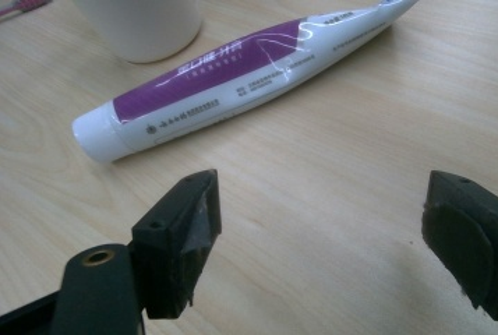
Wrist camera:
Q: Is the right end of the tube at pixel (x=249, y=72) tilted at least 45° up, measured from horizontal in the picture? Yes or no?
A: no
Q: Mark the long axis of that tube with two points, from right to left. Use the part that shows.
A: (x=417, y=0) and (x=80, y=145)
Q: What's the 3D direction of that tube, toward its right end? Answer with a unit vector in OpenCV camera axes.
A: x=0.91, y=-0.42, z=-0.06
